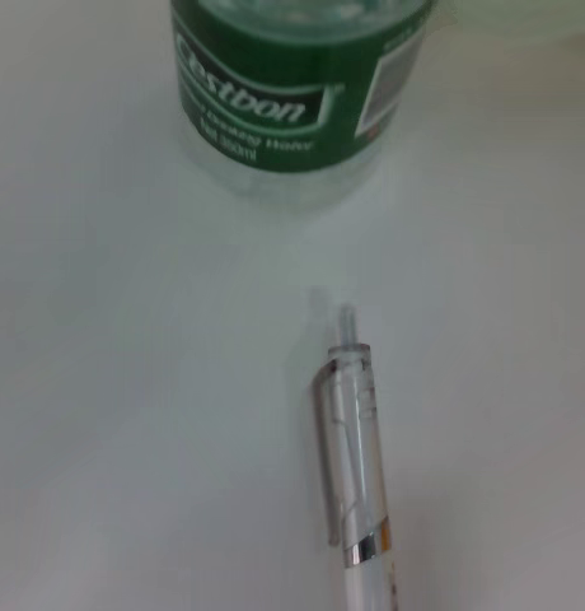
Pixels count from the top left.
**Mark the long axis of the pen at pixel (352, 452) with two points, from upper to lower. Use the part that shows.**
(339, 306) and (366, 610)

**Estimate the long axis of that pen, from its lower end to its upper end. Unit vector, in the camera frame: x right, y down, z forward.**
[-0.06, -0.96, 0.26]

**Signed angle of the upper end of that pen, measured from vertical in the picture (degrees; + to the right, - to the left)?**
-5

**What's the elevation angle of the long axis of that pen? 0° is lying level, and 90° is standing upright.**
1°

